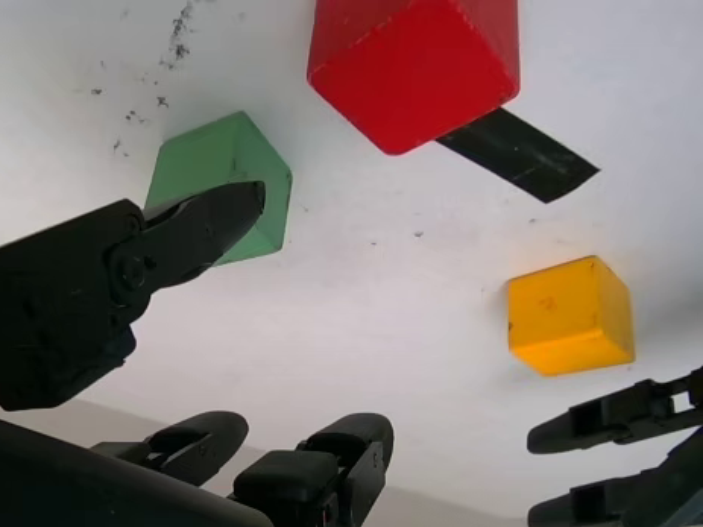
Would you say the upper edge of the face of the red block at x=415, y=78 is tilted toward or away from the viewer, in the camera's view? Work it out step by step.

Normal (right, down, forward): [-0.10, 0.86, -0.51]
Result: toward the viewer

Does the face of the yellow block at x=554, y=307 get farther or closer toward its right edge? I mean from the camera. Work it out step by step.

Normal (right, down, forward): [-0.72, -0.39, -0.58]
Result: closer

